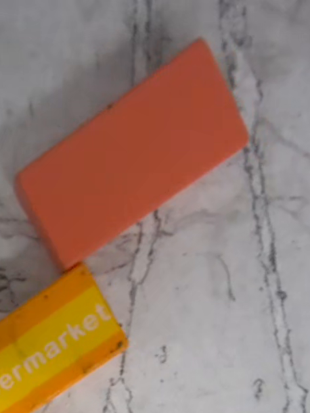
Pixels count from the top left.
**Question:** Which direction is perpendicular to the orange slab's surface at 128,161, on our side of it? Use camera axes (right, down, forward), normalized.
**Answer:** x=0.31, y=-0.16, z=-0.94

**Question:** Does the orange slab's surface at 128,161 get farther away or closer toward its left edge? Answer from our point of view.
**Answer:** Closer

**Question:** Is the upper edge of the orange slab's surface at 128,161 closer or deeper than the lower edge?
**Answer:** Deeper

